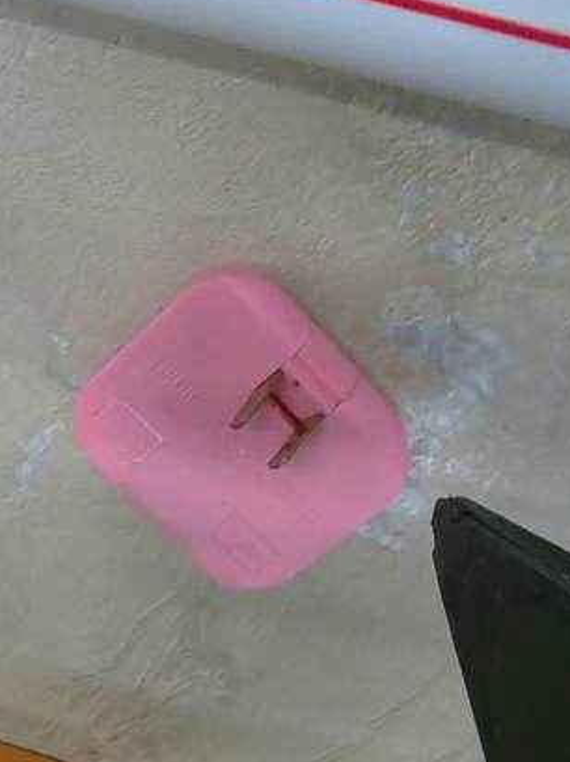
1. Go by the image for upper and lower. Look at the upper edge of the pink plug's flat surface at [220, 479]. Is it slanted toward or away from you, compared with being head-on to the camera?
Toward.
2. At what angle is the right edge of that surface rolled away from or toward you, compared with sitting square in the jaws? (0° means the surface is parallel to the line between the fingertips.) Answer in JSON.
{"direction": "toward", "degrees": 6}
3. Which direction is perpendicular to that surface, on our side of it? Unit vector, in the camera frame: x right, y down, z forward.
x=-0.01, y=0.32, z=-0.95
